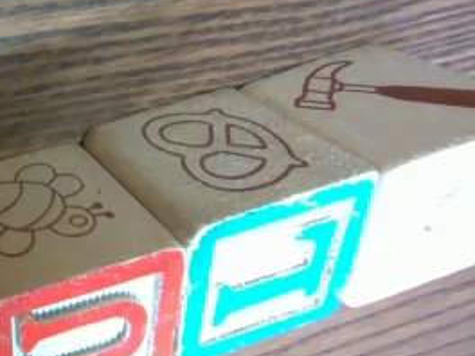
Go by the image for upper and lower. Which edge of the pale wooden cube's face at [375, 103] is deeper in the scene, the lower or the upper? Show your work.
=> Normal (right, down, forward): x=0.12, y=-0.79, z=-0.60
Result: upper
